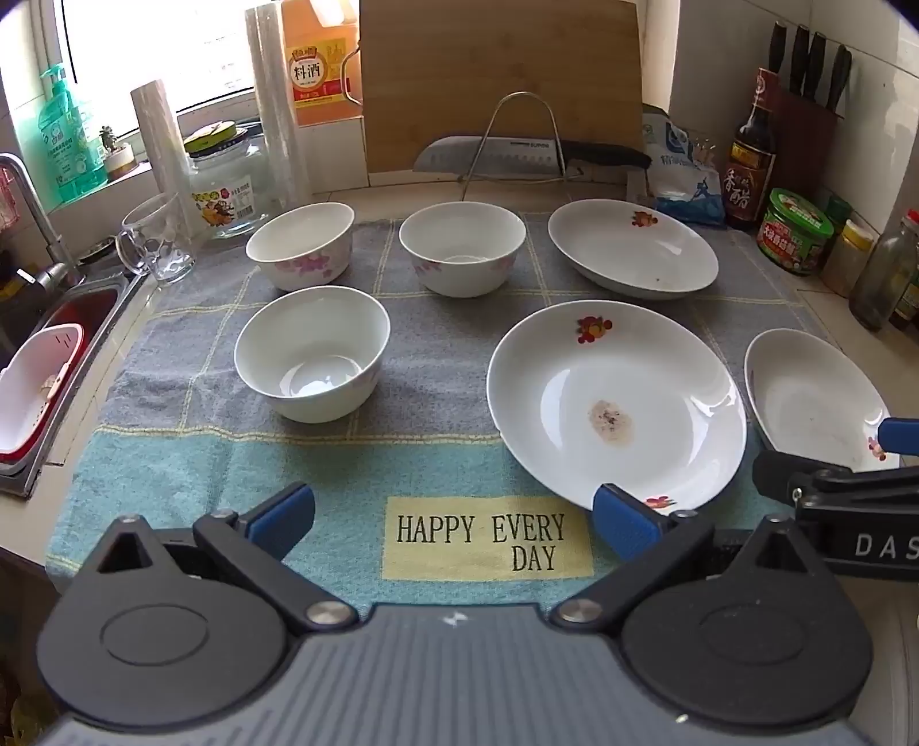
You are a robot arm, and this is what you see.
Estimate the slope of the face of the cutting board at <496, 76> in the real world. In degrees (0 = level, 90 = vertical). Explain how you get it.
Normal (right, down, forward): [0.10, 0.48, -0.87]
Up: [-0.02, -0.67, -0.74]
Result: 71 degrees
